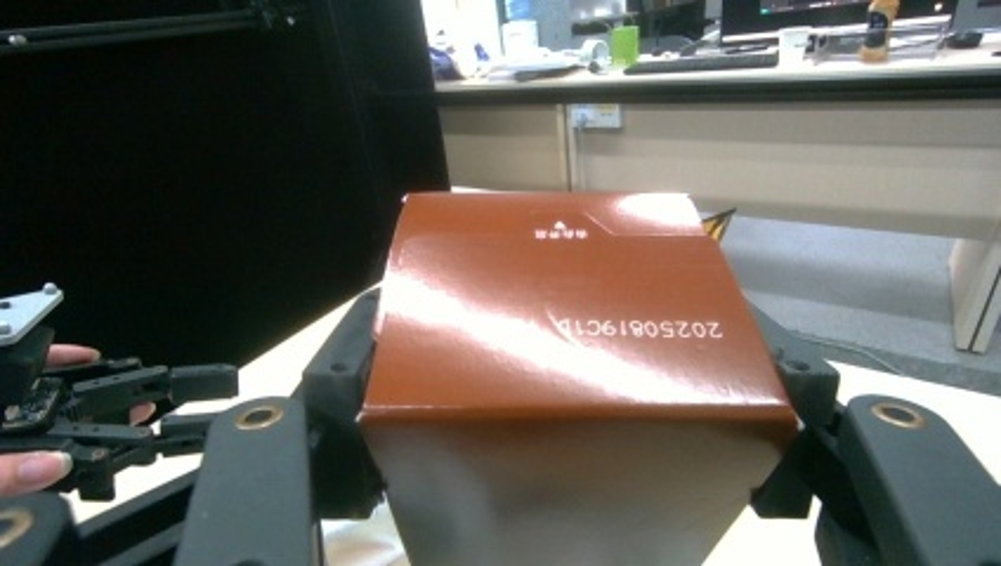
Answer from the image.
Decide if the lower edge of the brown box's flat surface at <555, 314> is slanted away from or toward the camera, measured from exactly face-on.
toward the camera

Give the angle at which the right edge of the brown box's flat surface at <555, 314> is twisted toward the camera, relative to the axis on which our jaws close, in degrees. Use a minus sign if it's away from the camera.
1

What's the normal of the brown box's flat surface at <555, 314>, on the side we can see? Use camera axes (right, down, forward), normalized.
x=0.00, y=-0.73, z=-0.69

